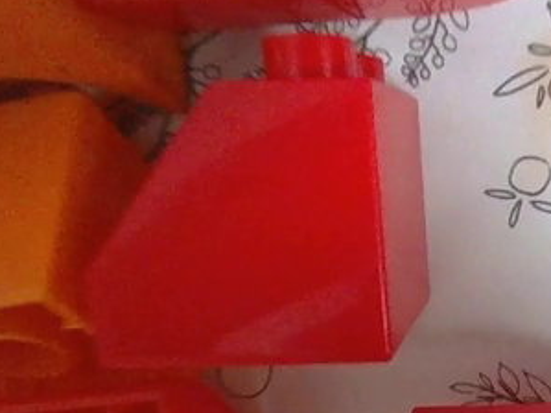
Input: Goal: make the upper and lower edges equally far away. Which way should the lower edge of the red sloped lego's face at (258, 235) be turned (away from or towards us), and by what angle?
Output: turn it 7 degrees towards us
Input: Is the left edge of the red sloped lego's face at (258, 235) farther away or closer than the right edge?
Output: farther away
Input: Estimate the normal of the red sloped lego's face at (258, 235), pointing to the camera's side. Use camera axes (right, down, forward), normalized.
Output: x=-0.34, y=0.08, z=-0.94
